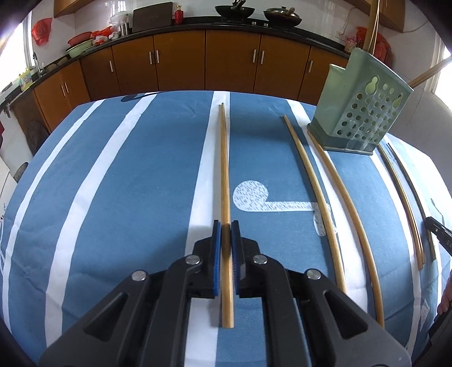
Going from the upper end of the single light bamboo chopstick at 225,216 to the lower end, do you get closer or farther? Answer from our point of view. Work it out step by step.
Ends: lower 228,328; upper 223,102
Axis, upper to lower (right, down, forward): [0.02, 0.78, -0.62]
Result: Closer.

